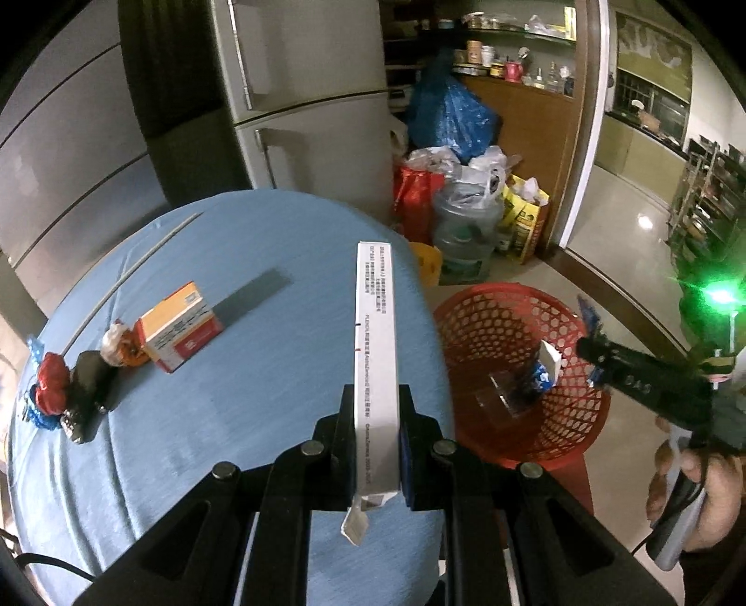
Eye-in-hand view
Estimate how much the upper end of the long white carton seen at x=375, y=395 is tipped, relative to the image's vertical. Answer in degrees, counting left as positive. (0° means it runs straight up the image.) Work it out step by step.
Ends: upper x=377, y=241; lower x=372, y=546
Result: -1
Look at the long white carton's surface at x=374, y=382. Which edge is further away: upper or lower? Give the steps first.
Normal (right, down, forward): [0.07, -0.49, -0.87]
Result: upper
